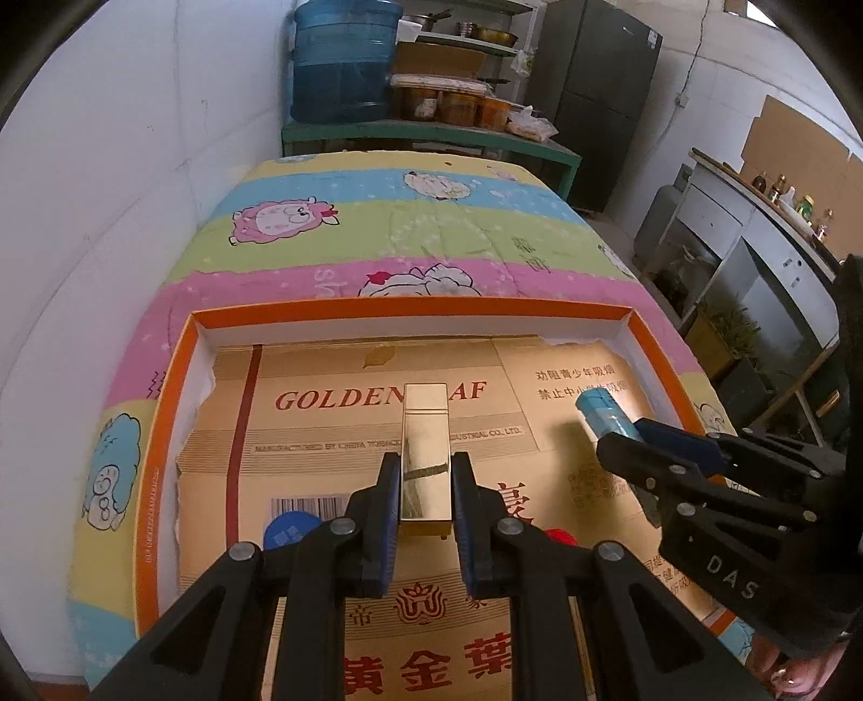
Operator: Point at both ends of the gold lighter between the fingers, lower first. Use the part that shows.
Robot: (426, 536) and (425, 384)
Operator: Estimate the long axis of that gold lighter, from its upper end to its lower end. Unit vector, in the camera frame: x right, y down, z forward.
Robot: x=0.02, y=0.82, z=-0.57
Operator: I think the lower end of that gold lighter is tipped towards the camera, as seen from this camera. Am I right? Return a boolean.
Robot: True
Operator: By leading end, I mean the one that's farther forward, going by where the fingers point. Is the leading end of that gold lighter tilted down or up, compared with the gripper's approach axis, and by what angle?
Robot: 44° up.
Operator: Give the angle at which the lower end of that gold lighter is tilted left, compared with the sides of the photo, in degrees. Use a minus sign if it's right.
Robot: -1
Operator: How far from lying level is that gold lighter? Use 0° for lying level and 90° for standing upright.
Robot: 8°.
